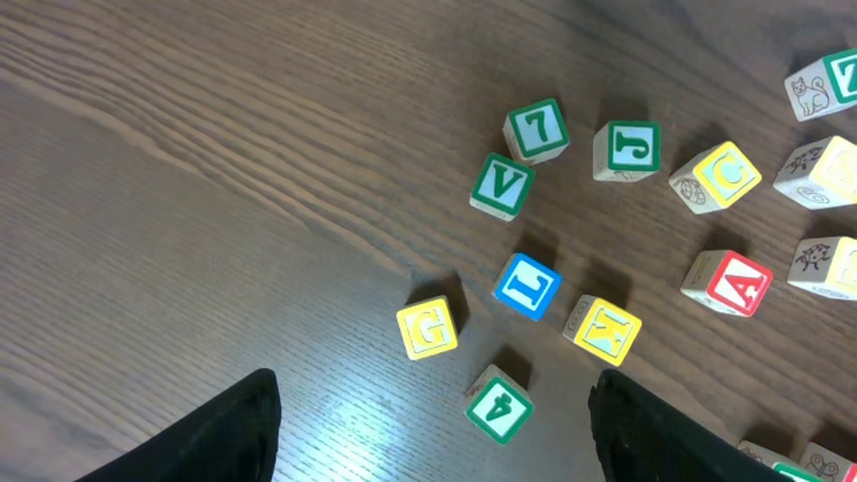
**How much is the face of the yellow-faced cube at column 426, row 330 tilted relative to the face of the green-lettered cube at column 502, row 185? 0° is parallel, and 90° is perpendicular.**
0°

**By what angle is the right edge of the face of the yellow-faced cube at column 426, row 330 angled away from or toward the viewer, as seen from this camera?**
5° toward the viewer

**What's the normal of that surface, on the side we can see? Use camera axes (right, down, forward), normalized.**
x=-0.08, y=-0.06, z=-1.00

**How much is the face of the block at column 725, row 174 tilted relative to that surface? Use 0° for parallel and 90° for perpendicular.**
0°

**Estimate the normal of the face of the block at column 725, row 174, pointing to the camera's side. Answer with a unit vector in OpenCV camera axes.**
x=-0.08, y=-0.07, z=-0.99

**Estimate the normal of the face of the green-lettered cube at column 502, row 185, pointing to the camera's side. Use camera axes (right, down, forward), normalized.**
x=-0.08, y=-0.06, z=-1.00

